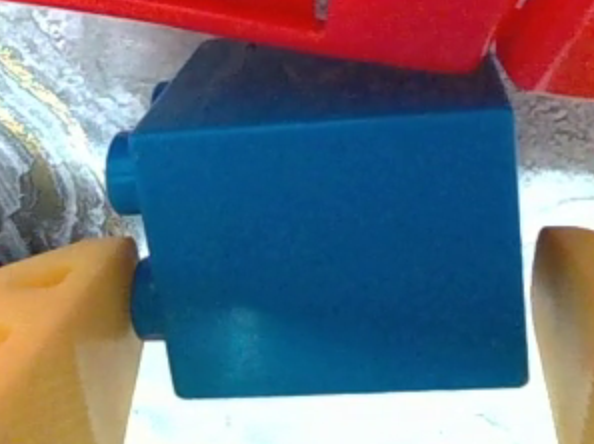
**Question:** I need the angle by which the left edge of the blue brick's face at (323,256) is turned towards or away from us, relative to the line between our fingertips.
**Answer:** 5 degrees away

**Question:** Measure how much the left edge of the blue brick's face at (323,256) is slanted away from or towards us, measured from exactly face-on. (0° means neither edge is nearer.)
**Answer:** 6 degrees away

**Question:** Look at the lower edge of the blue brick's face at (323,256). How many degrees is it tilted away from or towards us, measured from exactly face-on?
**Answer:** 31 degrees away

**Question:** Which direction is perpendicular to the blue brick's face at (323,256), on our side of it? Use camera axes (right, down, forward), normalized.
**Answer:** [-0.12, 0.48, -0.87]

